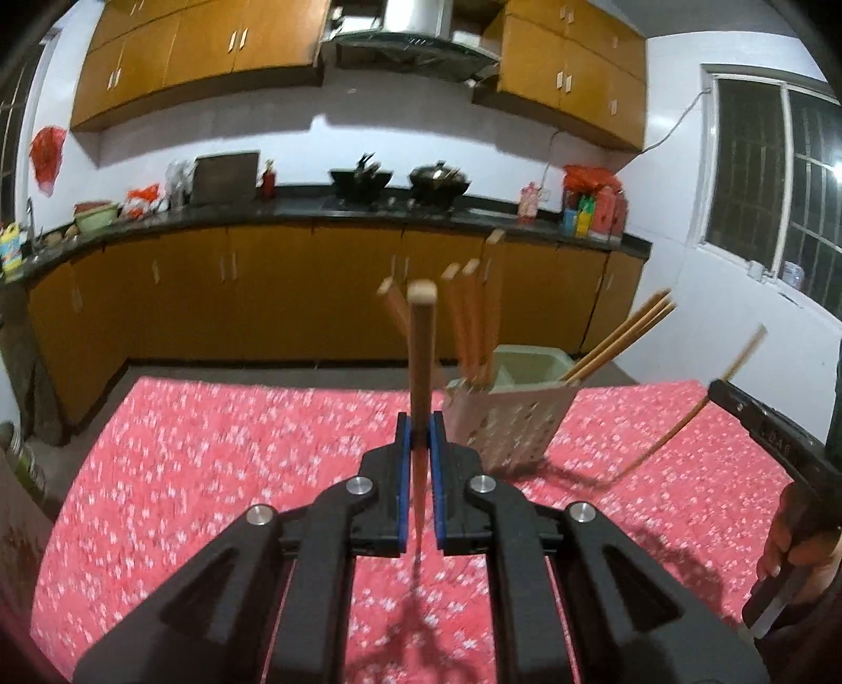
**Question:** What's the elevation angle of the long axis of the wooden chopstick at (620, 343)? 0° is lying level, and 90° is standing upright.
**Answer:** 63°

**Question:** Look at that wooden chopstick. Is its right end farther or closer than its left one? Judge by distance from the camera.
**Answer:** Closer

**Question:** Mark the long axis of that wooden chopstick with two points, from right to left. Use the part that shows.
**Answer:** (669, 299) and (569, 384)

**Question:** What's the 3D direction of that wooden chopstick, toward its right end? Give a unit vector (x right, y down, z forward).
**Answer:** (0.49, -0.60, -0.63)

